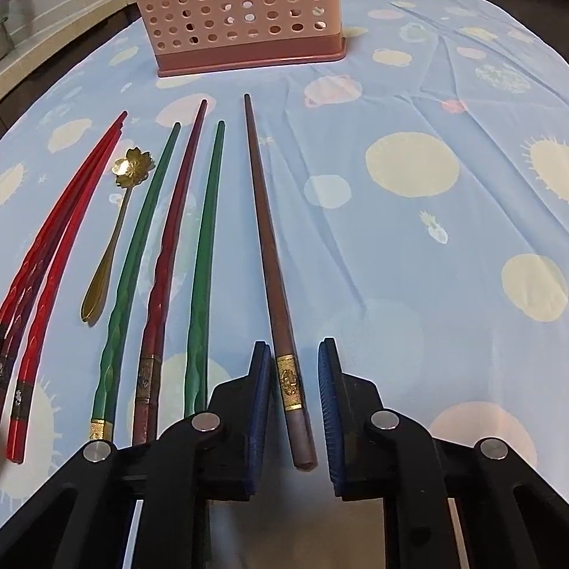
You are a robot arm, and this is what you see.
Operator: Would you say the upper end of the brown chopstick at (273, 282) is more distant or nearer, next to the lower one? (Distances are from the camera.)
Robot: More distant.
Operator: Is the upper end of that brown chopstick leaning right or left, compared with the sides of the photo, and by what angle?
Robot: Left by 9°.
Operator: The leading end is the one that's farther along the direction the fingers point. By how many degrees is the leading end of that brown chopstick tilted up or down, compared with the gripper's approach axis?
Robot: Up by 39°.
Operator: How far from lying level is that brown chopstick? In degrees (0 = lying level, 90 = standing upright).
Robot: 0°.
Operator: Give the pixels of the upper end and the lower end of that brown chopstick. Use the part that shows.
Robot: (246, 93) and (306, 470)
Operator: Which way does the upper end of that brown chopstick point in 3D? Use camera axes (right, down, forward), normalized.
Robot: x=-0.15, y=-0.83, z=0.54
